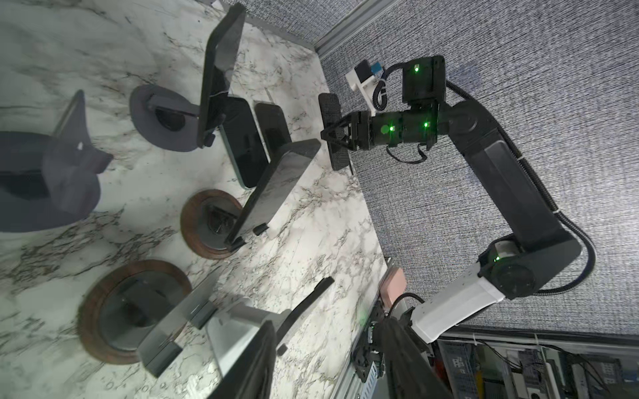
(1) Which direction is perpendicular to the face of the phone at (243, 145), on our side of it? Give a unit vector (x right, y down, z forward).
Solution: x=0.79, y=-0.21, z=-0.58
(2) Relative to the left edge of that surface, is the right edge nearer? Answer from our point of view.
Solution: no
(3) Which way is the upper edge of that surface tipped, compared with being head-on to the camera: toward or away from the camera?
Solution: away
